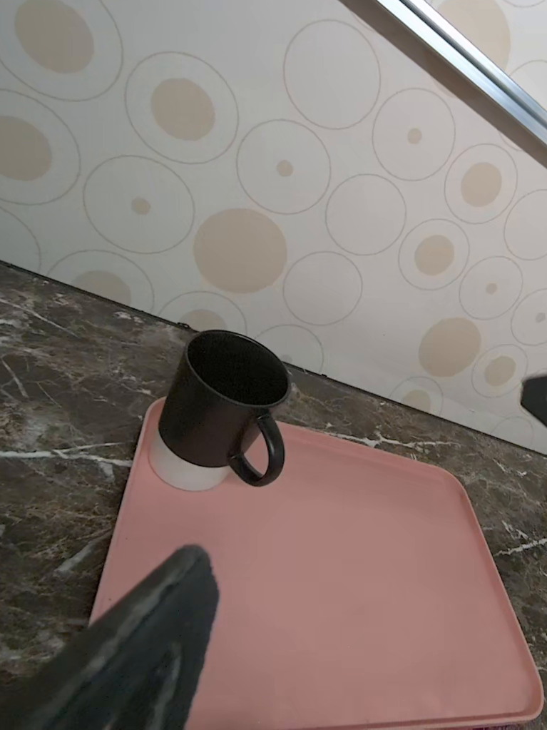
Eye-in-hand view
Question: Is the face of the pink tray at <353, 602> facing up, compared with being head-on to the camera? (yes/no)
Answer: Yes.

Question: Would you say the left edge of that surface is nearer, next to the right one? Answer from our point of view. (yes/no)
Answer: Yes.

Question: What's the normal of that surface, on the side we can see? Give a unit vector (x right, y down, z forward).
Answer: x=0.43, y=-0.73, z=-0.53

